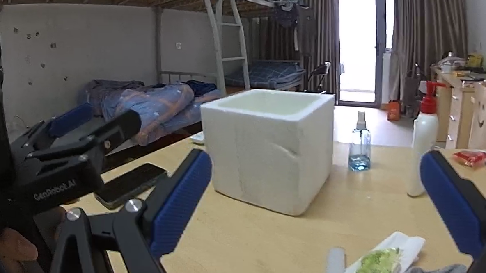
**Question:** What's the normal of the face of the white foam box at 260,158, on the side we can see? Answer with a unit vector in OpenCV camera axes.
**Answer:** (-0.57, 0.33, -0.75)

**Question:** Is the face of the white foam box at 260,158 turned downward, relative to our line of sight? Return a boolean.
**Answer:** True

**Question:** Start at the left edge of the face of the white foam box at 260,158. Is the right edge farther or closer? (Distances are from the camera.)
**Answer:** Closer

